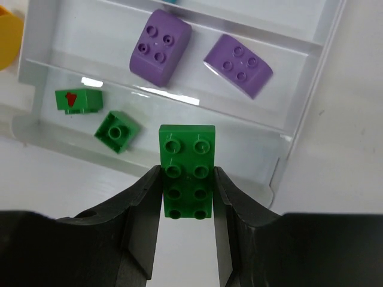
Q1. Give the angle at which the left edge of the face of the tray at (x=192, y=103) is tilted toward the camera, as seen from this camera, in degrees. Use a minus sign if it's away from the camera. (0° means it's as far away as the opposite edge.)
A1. -6

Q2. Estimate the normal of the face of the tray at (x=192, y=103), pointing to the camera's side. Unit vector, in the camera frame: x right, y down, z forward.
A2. (-0.11, 0.15, -0.98)

